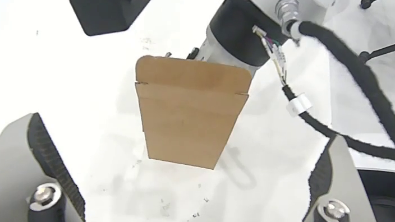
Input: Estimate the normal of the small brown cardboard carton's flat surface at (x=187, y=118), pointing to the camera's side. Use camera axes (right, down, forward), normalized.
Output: (-0.13, 0.84, -0.53)
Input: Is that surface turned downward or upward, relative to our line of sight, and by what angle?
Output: 60° down
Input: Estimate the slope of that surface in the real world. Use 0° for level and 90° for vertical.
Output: 88°
